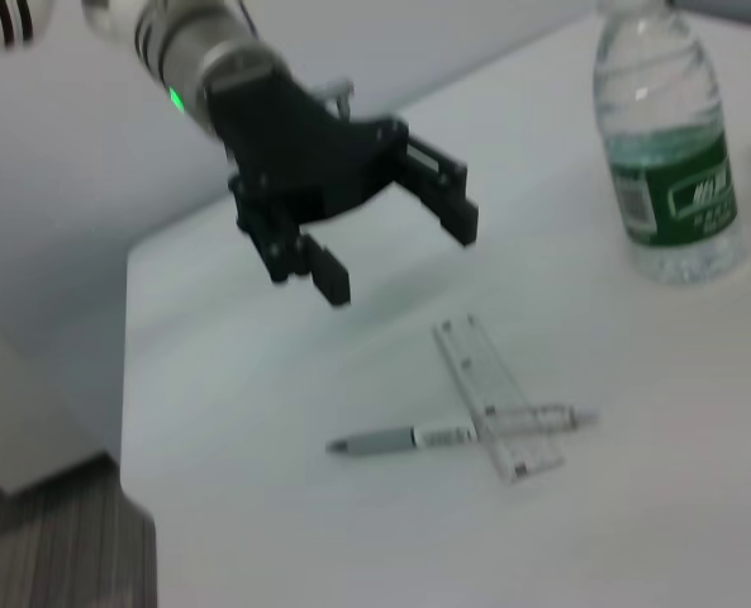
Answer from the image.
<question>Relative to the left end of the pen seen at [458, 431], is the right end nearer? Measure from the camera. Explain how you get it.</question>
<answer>Ends: right [596, 411]; left [327, 451]
Axis, left to right (right, down, forward): (0.93, -0.20, -0.31)
Result: yep</answer>
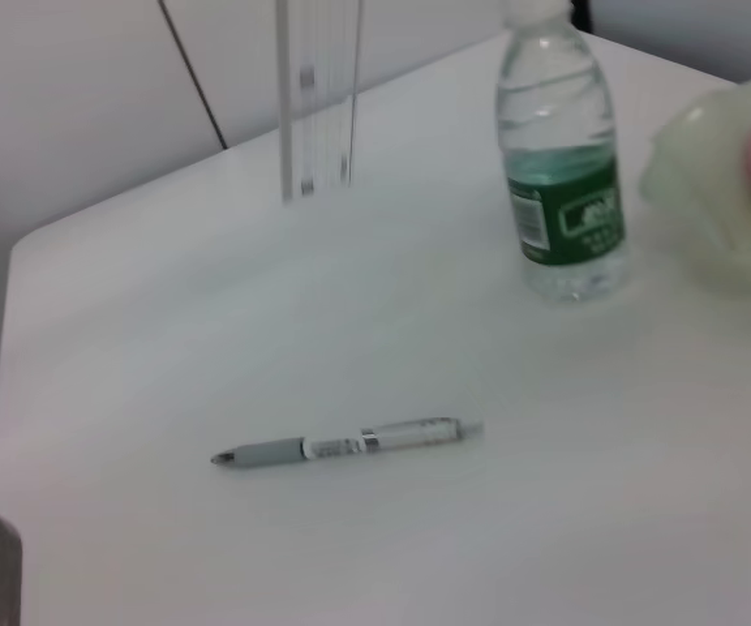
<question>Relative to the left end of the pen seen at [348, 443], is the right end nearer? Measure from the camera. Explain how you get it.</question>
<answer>Ends: right [481, 424]; left [212, 463]
Axis, left to right (right, down, forward): (0.96, -0.17, -0.23)
Result: yep</answer>
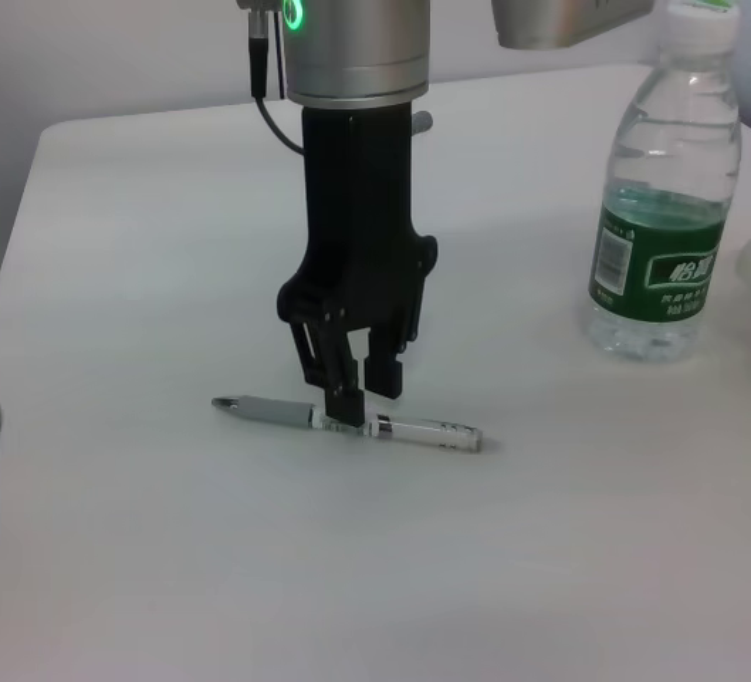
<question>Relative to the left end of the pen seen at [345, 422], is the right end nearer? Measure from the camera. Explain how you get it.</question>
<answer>Ends: right [482, 442]; left [211, 403]
Axis, left to right (right, down, forward): (0.98, 0.11, -0.18)
Result: yep</answer>
